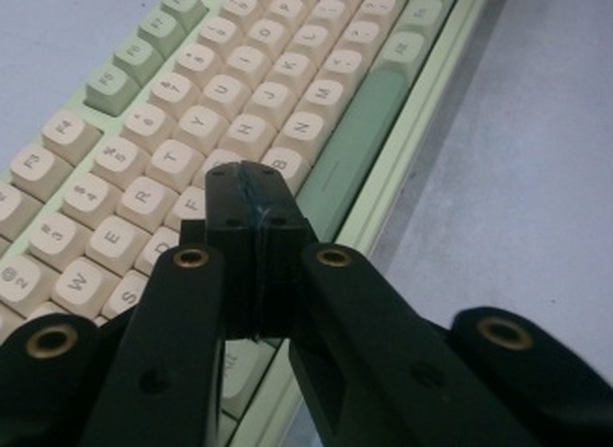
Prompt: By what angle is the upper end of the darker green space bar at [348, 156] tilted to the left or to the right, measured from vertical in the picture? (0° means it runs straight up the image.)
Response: 29 deg to the right

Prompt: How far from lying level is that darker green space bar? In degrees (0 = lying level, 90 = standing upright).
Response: 0 deg

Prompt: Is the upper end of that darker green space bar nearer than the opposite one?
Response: no

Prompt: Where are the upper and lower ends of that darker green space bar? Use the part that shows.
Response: [395, 71] and [306, 231]

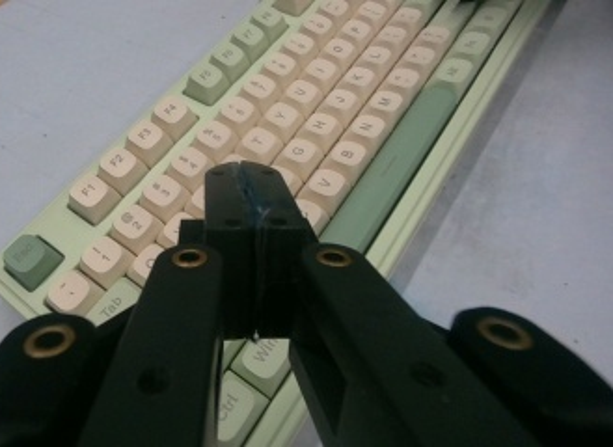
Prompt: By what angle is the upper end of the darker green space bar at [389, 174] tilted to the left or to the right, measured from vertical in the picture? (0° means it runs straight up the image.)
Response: 34 deg to the right

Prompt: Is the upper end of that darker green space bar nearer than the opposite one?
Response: no

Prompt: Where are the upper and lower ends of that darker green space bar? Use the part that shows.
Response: [446, 88] and [338, 250]

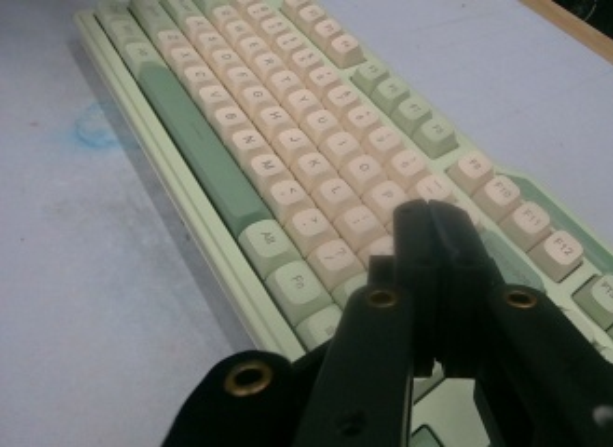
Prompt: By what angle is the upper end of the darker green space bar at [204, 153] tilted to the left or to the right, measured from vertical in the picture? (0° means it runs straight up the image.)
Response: 33 deg to the left

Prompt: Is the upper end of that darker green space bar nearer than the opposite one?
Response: no

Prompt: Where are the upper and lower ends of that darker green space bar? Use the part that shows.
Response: [149, 67] and [252, 228]

